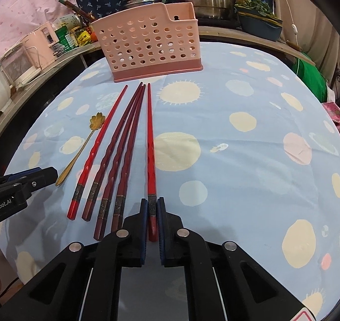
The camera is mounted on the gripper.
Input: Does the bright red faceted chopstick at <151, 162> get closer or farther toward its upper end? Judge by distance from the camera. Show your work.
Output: Ends: upper <149, 83>; lower <153, 242>
Axis, lower to upper (right, down, forward): x=-0.09, y=-0.80, z=0.59
Result: Farther
